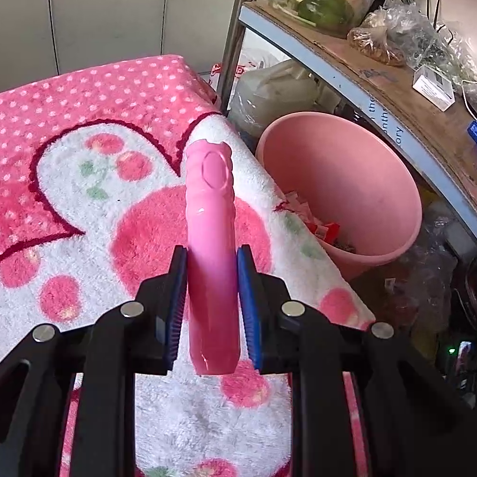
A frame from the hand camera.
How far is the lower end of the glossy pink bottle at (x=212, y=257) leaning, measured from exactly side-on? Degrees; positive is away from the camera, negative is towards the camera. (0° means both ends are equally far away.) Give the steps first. Ends: lower (x=215, y=374); upper (x=210, y=139)
Axis, upper to lower (right, down, forward): (0.05, 0.96, -0.26)
Result: -14
